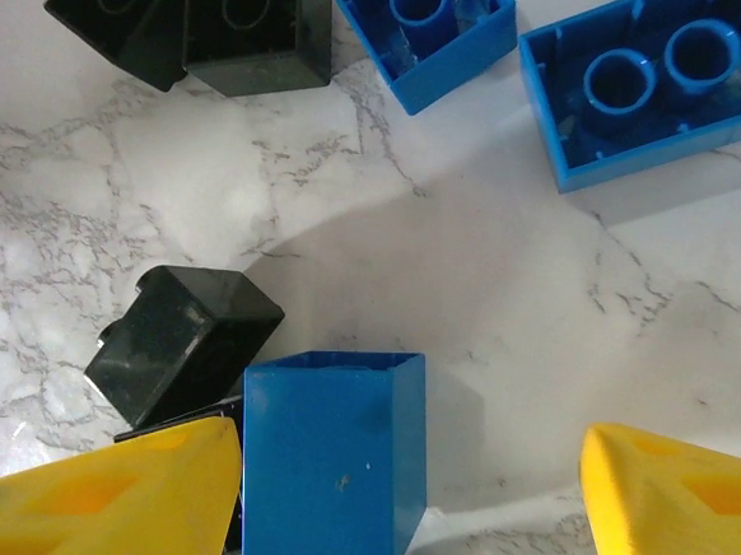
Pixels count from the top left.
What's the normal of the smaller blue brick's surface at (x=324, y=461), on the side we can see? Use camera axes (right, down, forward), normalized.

[-0.29, -0.05, -0.96]

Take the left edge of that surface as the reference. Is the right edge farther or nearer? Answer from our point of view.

Nearer

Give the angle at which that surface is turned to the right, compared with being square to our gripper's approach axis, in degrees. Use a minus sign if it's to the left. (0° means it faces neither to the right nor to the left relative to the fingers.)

-14

